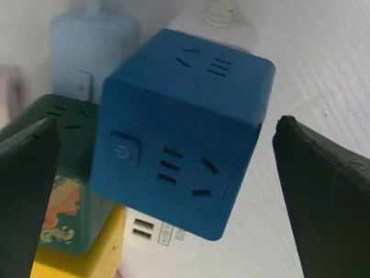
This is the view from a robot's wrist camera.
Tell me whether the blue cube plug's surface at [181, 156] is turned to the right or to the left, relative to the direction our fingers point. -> left
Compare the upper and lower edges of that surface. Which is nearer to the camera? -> upper
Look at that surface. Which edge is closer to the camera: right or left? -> right
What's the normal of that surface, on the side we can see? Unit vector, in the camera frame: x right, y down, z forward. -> x=-0.26, y=0.53, z=-0.81
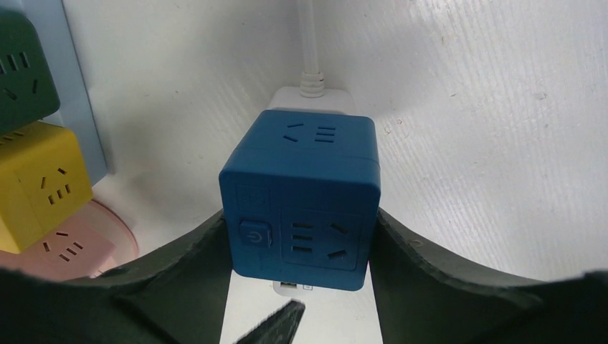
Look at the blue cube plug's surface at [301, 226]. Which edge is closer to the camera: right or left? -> right
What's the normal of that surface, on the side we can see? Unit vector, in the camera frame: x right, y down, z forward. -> x=-0.13, y=0.51, z=-0.85
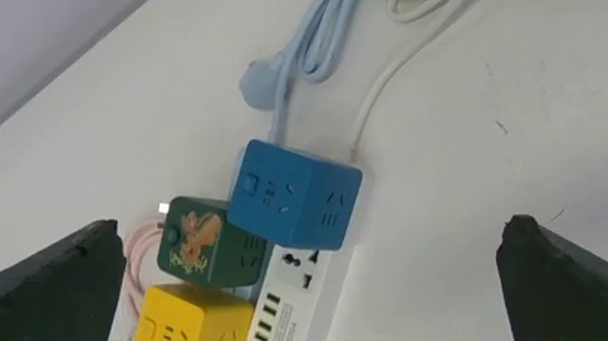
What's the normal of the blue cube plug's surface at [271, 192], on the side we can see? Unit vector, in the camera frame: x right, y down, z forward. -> x=-0.58, y=-0.17, z=-0.80
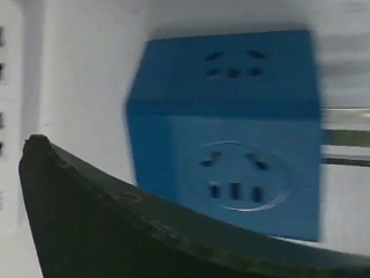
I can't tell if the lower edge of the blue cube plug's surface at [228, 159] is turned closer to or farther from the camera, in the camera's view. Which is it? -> farther
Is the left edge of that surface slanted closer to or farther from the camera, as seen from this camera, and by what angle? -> farther by 5 deg
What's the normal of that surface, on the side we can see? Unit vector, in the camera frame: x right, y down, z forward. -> x=-0.12, y=0.58, z=-0.81
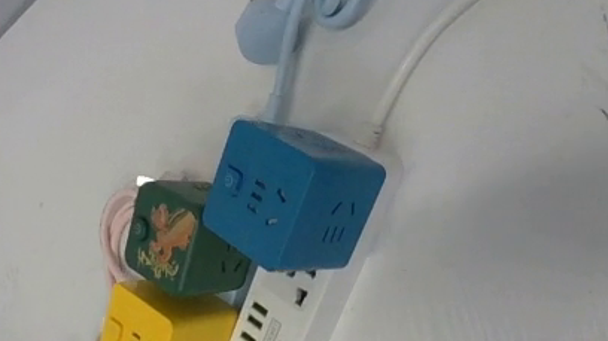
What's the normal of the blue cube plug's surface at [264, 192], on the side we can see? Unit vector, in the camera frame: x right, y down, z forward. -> x=-0.61, y=-0.06, z=-0.79
